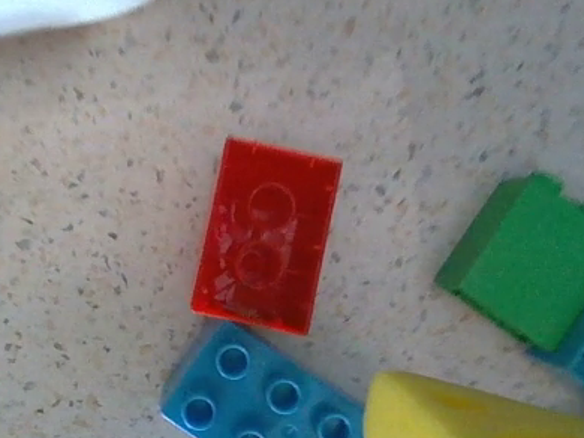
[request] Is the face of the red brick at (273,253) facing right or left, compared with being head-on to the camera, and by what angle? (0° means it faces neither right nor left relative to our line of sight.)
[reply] right by 7 deg
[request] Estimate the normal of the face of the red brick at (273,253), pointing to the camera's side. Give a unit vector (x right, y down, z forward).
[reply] (0.16, -0.03, -0.99)
